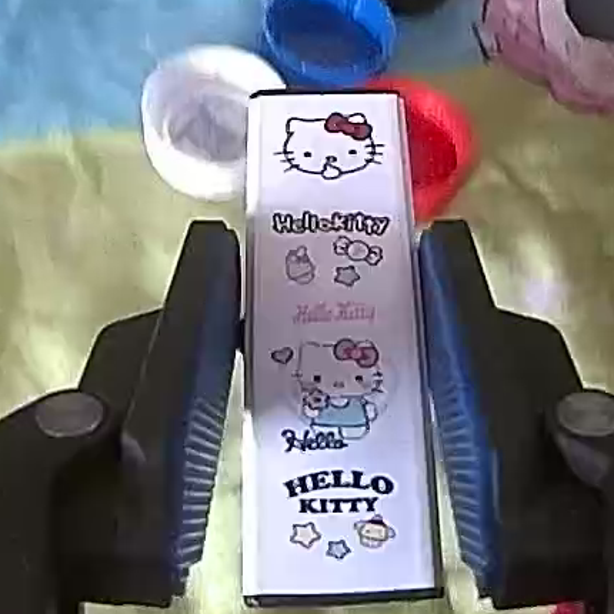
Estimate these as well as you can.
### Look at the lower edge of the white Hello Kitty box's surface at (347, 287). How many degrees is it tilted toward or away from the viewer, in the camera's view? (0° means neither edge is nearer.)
21° toward

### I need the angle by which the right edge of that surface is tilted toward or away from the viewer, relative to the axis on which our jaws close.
5° away

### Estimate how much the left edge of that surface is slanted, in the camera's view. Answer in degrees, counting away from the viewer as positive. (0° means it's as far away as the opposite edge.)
-7

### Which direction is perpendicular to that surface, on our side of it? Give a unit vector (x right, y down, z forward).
(0.07, -0.33, -0.94)

